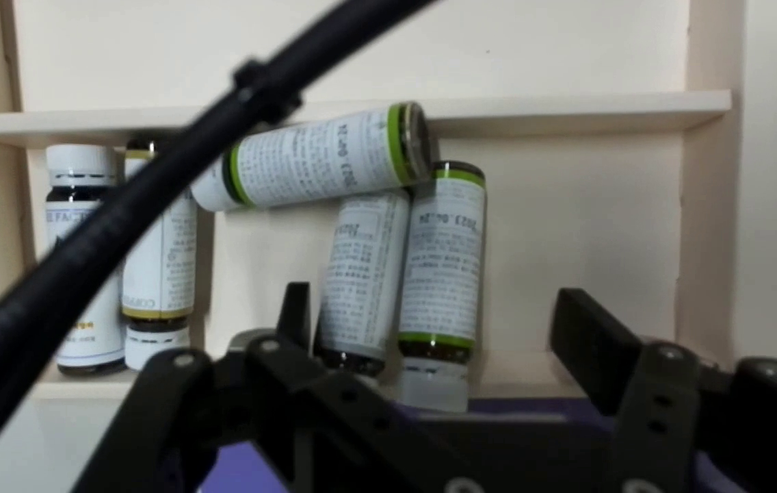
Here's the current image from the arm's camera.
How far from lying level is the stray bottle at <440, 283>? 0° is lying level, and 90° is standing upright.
12°
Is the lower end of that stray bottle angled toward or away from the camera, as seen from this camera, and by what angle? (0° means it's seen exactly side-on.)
toward the camera by 3°
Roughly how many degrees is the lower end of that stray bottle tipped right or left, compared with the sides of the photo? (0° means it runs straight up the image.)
left by 5°
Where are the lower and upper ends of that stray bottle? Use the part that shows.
<429, 408> and <452, 161>
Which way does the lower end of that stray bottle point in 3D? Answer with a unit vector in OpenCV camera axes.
[-0.10, 0.99, -0.11]
